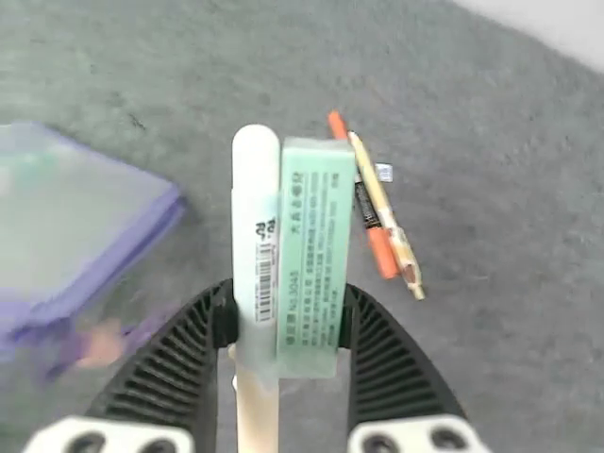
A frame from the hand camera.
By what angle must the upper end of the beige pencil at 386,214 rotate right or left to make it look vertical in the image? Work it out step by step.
Ends: upper 350,131; lower 423,298
Result: Turn it 24° right.
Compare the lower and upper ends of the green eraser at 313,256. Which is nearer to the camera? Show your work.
Ends: upper 318,138; lower 307,378
Axis, lower to upper (right, down, forward): (0.03, -0.94, -0.34)
Result: Upper.
